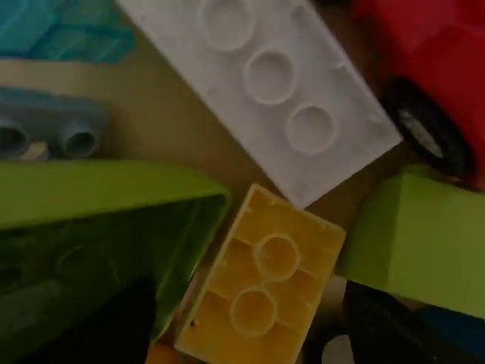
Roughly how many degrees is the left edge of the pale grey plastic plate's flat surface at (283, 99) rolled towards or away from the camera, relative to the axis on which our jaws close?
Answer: away by 3°
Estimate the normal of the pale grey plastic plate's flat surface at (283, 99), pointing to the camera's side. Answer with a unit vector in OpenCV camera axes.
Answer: (-0.08, 0.32, -0.94)
